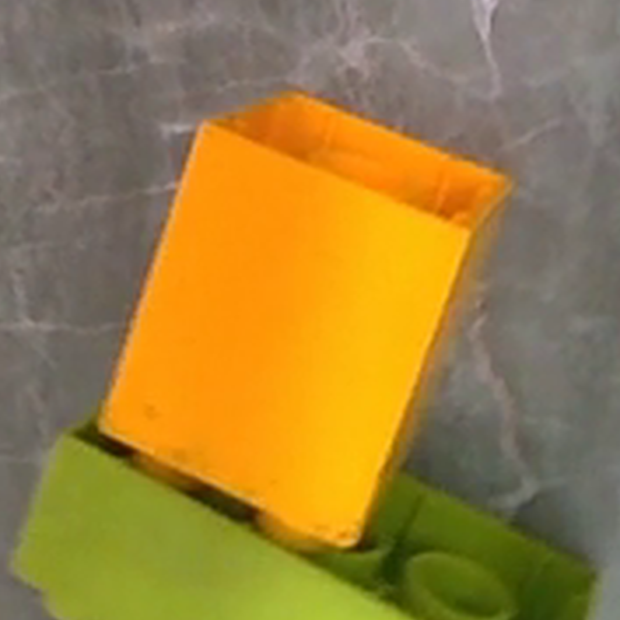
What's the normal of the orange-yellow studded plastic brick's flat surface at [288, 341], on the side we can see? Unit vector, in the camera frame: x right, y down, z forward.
(-0.25, 0.24, -0.94)

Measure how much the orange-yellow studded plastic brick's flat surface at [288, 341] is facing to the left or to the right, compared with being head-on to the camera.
16° to the left.

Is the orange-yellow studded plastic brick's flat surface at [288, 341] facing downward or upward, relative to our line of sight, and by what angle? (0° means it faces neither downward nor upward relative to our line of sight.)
16° downward.

